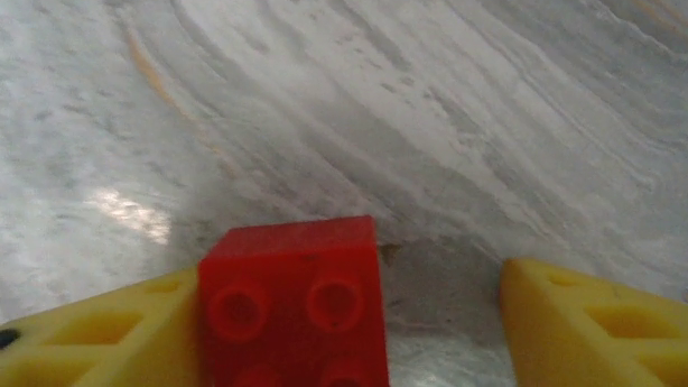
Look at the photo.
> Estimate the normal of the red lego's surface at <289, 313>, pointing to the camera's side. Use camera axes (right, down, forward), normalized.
x=-0.05, y=0.17, z=-0.98
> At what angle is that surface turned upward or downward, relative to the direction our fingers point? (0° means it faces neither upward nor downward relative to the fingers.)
upward by 25°
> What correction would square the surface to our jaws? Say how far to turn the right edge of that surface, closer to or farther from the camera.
turn it farther from the camera by 1°
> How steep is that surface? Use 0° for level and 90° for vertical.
3°
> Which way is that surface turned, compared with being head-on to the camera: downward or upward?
downward
